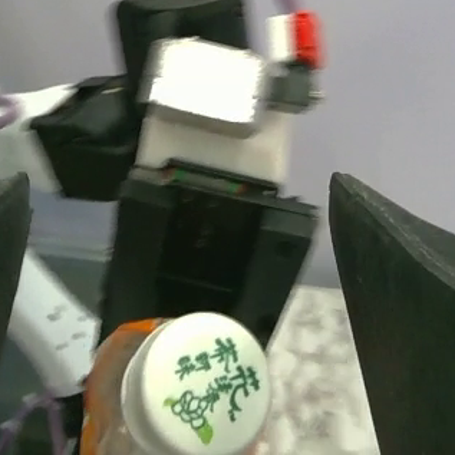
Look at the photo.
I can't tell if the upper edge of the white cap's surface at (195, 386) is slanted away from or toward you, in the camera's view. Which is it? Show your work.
Normal (right, down, forward): [0.32, -0.40, -0.86]
Result: away from me
